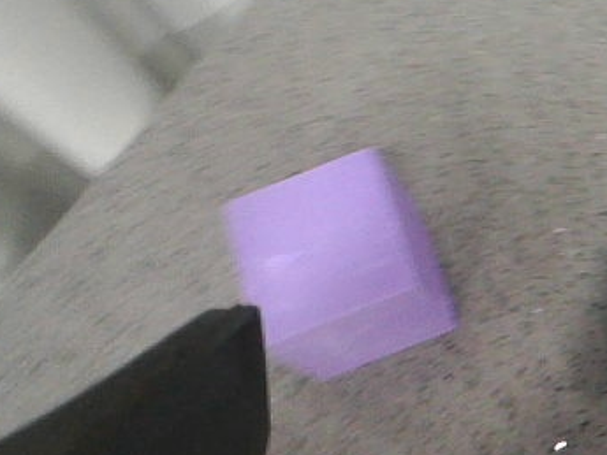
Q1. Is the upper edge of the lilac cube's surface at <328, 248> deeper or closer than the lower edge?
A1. Deeper

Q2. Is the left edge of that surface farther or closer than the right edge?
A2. Farther

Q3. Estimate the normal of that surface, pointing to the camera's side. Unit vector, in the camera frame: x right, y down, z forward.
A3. x=-0.36, y=-0.34, z=-0.87

